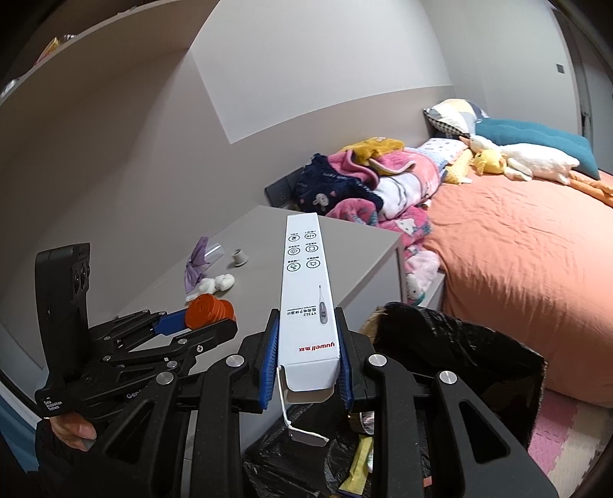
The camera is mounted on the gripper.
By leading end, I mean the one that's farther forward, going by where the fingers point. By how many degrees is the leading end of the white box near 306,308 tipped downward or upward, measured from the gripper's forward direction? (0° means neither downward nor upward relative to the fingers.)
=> Up by 20 degrees.
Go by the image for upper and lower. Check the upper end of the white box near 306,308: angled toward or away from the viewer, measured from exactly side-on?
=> Away.
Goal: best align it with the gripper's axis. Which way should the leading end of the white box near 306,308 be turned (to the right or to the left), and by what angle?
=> Turn it right by 3 degrees.
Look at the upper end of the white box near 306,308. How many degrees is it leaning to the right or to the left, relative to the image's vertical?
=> Left by 3 degrees.
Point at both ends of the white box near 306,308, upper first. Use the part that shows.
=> 301,213 and 312,402
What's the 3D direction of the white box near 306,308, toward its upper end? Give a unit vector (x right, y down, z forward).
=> [-0.04, -0.54, 0.84]
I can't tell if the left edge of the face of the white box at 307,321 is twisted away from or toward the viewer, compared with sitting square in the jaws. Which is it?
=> Away.
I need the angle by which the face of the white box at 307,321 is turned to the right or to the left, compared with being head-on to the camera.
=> Left by 11 degrees.
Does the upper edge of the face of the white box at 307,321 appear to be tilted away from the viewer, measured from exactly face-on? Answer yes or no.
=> Yes.
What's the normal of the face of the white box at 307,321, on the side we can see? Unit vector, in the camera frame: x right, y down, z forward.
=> [-0.15, -0.85, -0.51]
